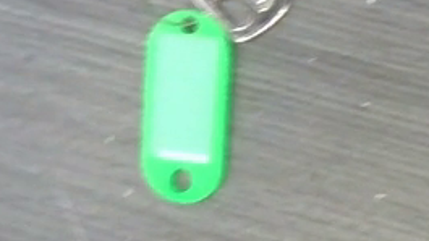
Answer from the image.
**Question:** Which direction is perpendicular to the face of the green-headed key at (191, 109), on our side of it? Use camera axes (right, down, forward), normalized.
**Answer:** [-0.51, -0.09, -0.86]

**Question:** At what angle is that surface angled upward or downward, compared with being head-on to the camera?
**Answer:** 7 deg up

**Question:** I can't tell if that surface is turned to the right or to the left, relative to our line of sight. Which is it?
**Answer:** left

